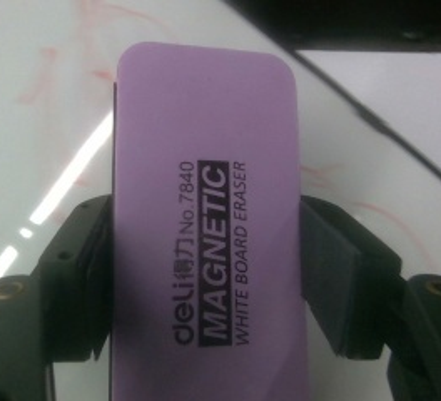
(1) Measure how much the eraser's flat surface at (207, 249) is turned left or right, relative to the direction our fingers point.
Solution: 6 deg right
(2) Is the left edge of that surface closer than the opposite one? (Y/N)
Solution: Y
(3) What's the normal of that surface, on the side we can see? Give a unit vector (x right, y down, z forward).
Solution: [0.23, -0.12, -0.97]
